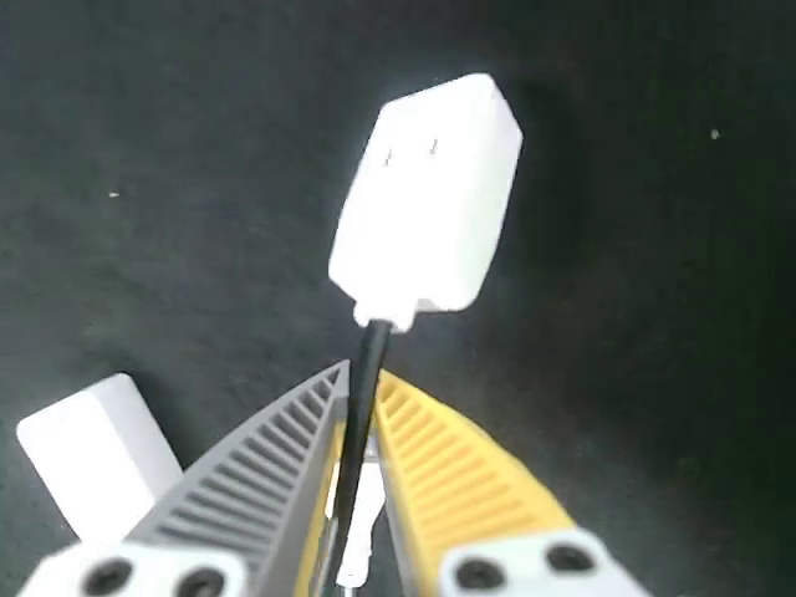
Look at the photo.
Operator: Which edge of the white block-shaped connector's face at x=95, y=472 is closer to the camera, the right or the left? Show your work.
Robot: Normal (right, down, forward): (-0.13, 0.23, -0.96)
Result: Right.
